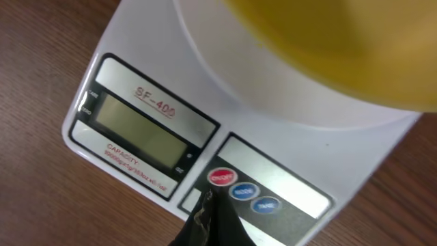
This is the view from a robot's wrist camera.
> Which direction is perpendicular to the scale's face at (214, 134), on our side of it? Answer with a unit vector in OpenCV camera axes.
(-0.10, 0.24, -0.97)
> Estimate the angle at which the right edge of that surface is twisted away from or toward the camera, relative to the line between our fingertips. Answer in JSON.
{"direction": "toward", "degrees": 6}
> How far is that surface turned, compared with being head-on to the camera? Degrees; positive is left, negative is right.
7
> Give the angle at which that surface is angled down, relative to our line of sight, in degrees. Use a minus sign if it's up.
17
